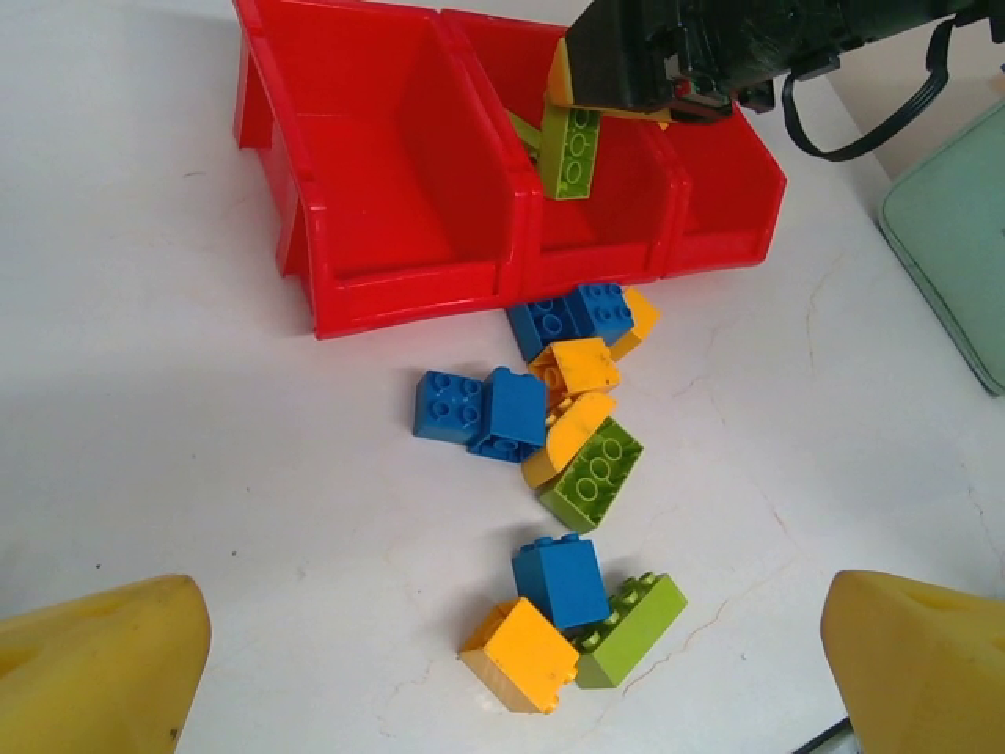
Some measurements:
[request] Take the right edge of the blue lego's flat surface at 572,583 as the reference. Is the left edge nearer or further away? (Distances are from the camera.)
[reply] Nearer
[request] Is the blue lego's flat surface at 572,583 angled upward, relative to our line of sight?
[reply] Yes
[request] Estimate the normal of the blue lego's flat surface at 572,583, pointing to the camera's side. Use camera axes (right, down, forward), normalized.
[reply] x=0.41, y=-0.41, z=-0.82
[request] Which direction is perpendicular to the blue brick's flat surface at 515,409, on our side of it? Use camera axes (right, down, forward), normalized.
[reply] x=0.41, y=-0.40, z=-0.82
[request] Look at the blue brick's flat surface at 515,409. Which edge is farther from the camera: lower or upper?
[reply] Upper
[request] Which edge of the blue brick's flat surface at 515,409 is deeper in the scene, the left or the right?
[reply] Right
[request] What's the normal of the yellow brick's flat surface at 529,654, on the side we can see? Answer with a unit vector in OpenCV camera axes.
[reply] x=0.37, y=-0.40, z=-0.84
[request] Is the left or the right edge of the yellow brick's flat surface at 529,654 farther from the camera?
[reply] Right
